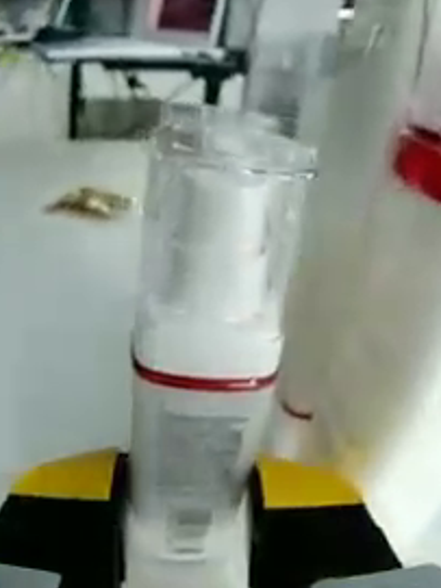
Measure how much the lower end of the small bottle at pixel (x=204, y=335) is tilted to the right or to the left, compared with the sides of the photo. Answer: 7° left
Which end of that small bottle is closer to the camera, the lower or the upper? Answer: upper
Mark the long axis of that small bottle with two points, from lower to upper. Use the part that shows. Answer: (x=175, y=558) and (x=230, y=111)
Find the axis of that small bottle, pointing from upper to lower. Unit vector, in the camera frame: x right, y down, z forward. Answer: (-0.12, 0.92, 0.36)
